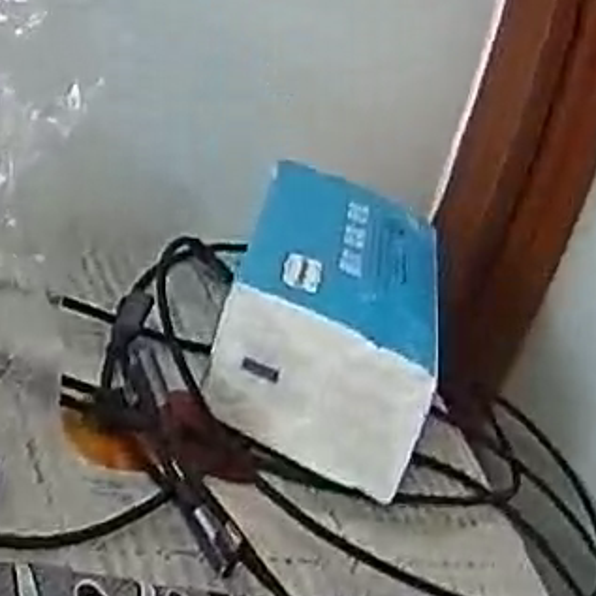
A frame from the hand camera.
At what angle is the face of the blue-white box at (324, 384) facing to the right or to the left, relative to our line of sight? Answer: 6 degrees to the left
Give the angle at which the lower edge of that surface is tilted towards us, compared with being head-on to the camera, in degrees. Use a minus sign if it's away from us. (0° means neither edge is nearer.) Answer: -25
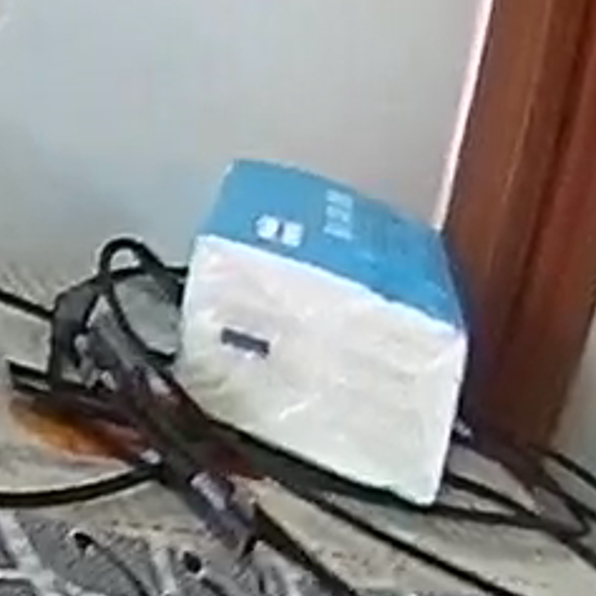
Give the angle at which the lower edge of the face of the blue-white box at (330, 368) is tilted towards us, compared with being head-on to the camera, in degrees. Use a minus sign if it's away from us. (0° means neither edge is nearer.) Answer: -14
